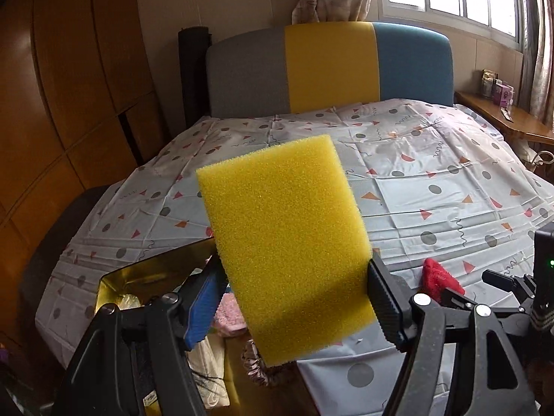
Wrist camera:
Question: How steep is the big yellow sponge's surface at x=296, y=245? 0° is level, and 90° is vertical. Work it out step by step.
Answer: Normal (right, down, forward): x=0.07, y=-0.03, z=-1.00
Up: x=-0.15, y=-0.74, z=-0.66
Result: 48 degrees

